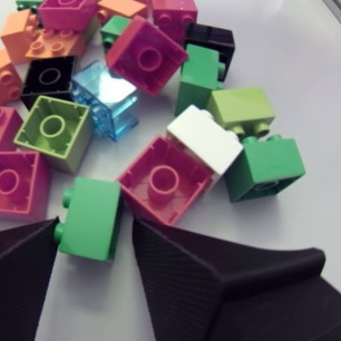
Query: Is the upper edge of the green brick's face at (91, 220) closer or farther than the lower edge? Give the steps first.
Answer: Normal (right, down, forward): [0.12, -0.36, -0.92]
Result: farther
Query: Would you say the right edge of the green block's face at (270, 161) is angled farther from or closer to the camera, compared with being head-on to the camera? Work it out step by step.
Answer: Normal (right, down, forward): [0.12, -0.37, -0.92]
Result: farther
